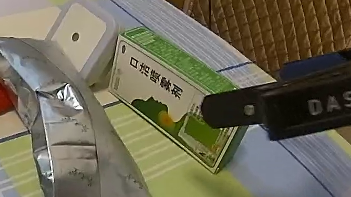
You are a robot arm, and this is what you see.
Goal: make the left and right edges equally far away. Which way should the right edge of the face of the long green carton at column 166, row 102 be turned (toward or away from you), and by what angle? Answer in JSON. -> {"turn": "away", "degrees": 38}
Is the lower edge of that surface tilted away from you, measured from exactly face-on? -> Yep.
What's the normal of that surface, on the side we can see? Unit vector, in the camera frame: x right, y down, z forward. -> [-0.56, 0.32, -0.76]
